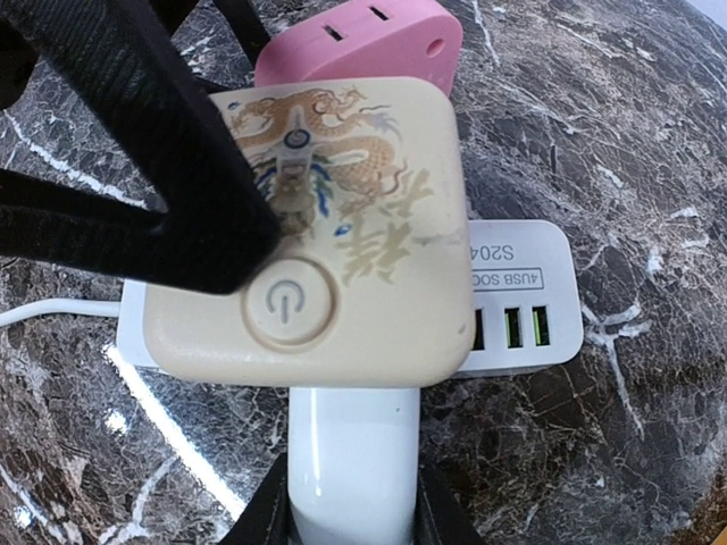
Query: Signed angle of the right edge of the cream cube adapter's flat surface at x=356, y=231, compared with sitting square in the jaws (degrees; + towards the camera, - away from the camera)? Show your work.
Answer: Normal (right, down, forward): x=-0.06, y=-0.23, z=-0.97
Line between the fingertips: x=1.00, y=-0.01, z=0.02
Result: 4
